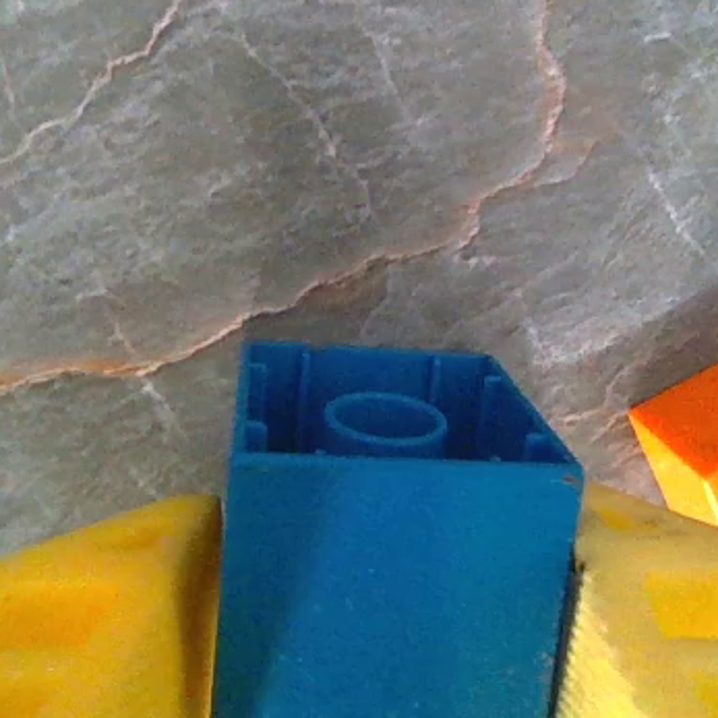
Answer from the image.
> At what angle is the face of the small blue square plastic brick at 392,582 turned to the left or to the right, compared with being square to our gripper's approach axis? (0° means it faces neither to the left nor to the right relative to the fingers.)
6° right
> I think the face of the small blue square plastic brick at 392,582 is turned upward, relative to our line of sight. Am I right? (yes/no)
No
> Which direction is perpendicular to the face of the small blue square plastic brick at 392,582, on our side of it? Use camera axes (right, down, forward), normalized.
(0.06, 0.31, -0.95)
